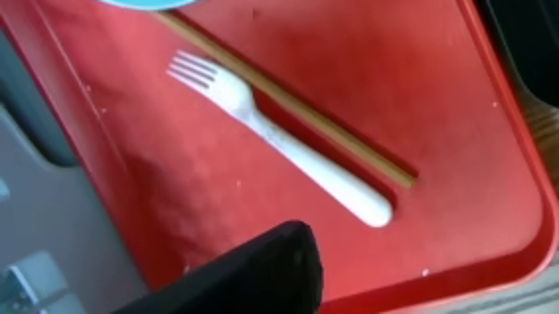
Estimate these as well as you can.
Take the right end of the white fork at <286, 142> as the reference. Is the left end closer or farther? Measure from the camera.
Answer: Farther
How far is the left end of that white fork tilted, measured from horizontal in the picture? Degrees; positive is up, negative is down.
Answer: 39
